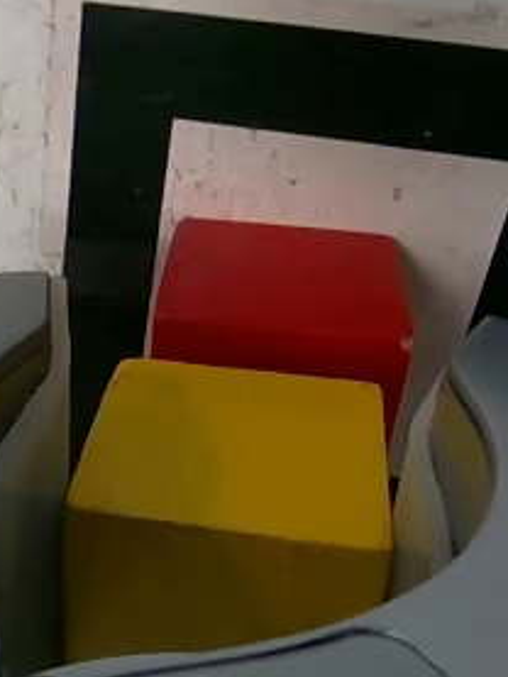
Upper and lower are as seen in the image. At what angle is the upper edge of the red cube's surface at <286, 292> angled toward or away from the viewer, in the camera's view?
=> 62° away
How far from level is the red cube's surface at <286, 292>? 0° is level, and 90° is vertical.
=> 89°
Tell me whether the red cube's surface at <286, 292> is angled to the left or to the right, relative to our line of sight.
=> right
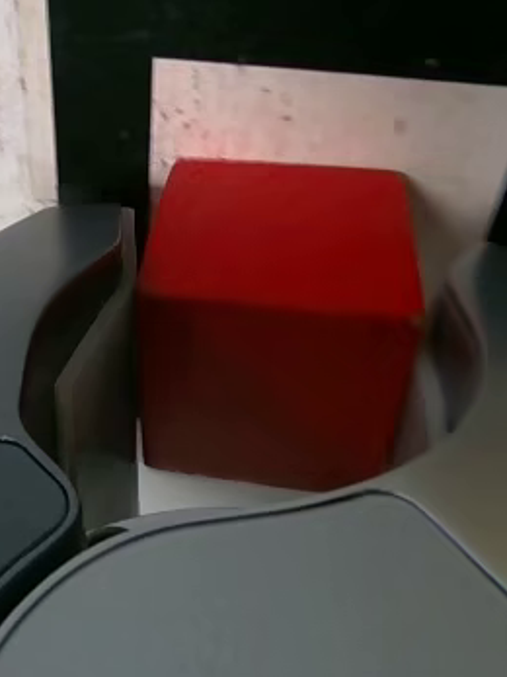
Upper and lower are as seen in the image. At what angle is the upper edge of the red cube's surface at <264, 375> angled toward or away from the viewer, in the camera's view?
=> 36° toward
